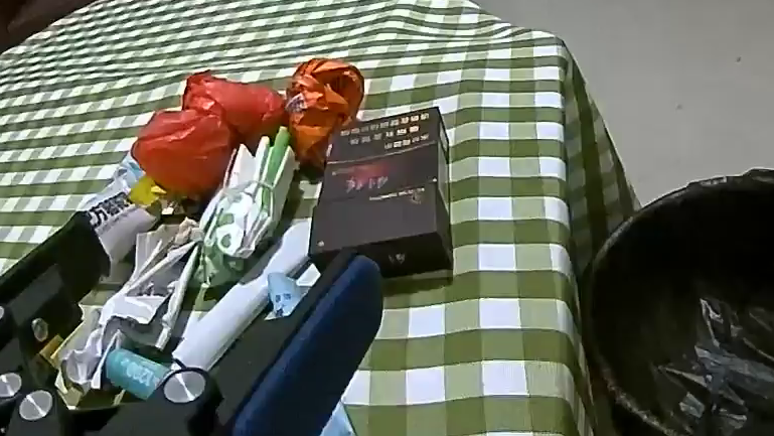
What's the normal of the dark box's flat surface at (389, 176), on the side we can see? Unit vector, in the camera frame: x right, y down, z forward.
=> x=-0.30, y=-0.72, z=-0.62
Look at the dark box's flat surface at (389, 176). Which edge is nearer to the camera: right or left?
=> right
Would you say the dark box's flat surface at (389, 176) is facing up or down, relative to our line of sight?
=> up
